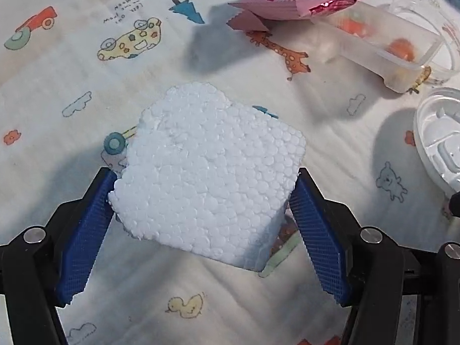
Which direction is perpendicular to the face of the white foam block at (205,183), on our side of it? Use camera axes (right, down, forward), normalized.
[0.13, -0.21, -0.97]
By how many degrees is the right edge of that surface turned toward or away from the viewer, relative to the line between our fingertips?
2° away
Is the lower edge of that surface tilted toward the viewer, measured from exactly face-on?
yep
